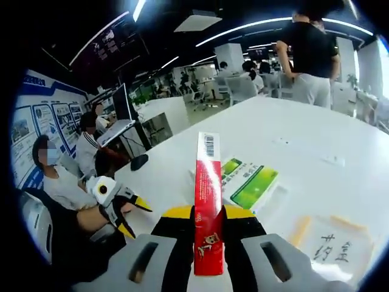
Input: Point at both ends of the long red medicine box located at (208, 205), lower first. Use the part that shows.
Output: (209, 275) and (208, 132)
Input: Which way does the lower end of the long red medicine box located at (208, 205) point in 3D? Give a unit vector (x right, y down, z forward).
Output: (-0.06, 0.83, -0.56)
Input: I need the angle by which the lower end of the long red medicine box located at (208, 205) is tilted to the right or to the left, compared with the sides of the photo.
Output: 0°.
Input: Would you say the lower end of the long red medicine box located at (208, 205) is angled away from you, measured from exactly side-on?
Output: No.
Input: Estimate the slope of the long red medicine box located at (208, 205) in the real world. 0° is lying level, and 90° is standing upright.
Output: 23°.
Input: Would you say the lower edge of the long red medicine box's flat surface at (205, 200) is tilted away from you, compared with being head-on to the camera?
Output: No.
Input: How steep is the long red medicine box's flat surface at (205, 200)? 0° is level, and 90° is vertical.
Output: 31°.
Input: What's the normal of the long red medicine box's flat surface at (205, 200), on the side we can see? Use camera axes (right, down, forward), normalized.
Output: (0.03, -0.56, -0.83)
